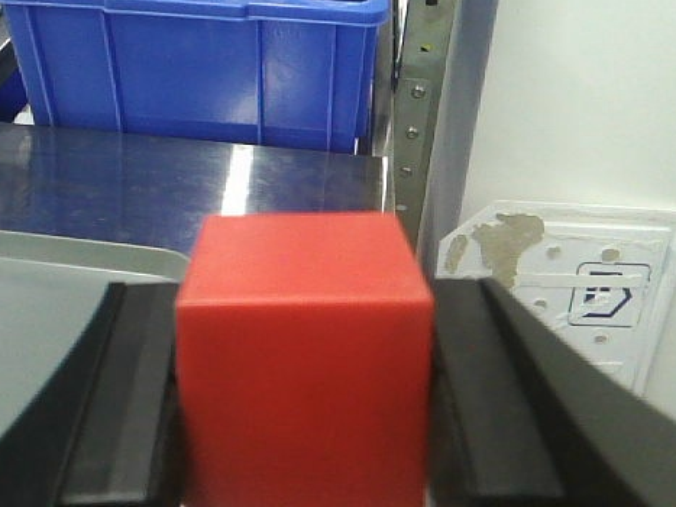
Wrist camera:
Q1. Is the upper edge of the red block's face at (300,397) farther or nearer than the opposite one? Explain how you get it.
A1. Normal (right, down, forward): x=0.13, y=0.50, z=-0.86
Result: Nearer

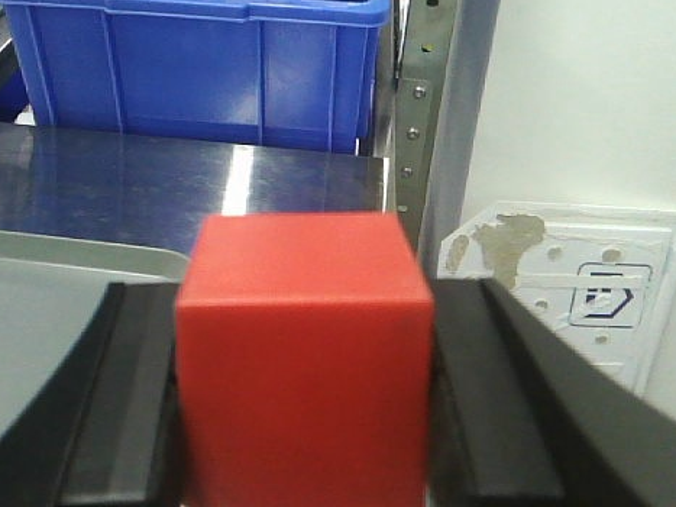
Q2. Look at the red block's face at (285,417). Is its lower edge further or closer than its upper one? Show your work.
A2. Normal (right, down, forward): x=0.13, y=0.36, z=-0.93
Result: Further

